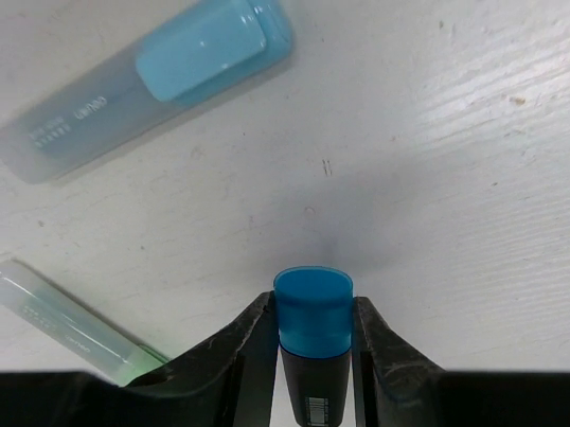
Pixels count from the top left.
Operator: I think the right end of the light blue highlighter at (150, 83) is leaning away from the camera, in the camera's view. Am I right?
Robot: no
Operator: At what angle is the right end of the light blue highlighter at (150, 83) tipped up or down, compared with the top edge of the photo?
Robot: 28 degrees up
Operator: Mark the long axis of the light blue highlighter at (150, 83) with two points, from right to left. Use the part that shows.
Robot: (283, 11) and (4, 162)
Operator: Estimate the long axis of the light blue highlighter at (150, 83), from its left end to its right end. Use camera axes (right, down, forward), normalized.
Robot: [0.85, -0.28, -0.45]
